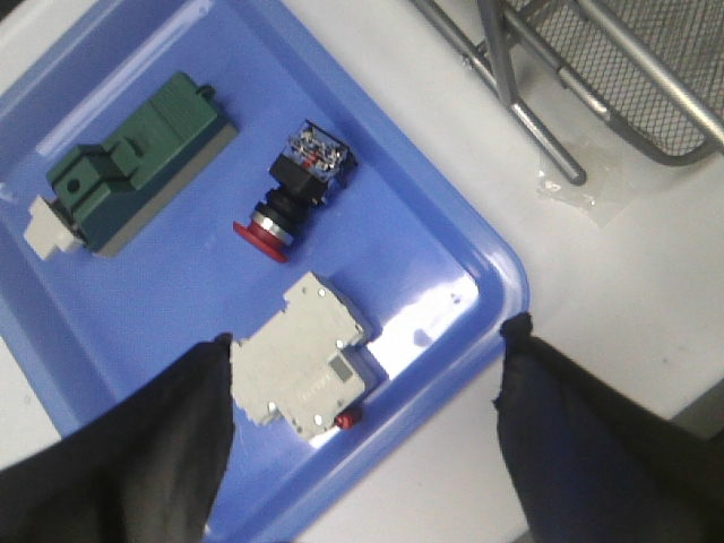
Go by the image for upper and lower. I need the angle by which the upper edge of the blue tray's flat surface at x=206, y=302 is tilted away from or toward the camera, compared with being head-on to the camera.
5 deg away from the camera
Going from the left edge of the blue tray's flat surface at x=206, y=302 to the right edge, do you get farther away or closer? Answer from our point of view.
closer
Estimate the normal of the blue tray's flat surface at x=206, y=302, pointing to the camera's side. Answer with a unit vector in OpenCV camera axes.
(-0.22, -0.12, -0.97)
